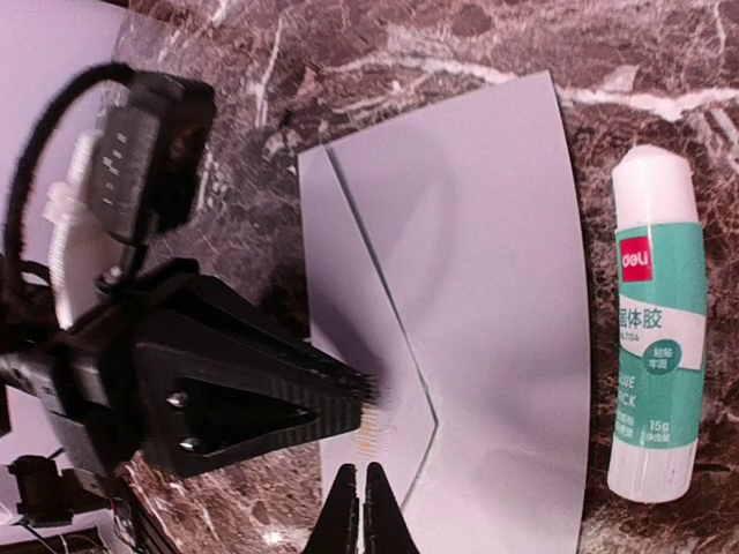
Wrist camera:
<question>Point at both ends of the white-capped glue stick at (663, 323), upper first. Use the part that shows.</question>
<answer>(645, 144) and (644, 502)</answer>
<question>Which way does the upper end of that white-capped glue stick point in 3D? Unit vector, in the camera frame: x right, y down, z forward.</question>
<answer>x=-0.02, y=-1.00, z=0.06</answer>
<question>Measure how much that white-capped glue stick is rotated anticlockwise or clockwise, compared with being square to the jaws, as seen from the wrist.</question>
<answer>1° anticlockwise.</answer>
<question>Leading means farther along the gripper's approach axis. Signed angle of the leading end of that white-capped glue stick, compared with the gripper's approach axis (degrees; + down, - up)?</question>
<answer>-61</answer>
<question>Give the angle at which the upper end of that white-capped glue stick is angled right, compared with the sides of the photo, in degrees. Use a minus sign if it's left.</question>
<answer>0</answer>
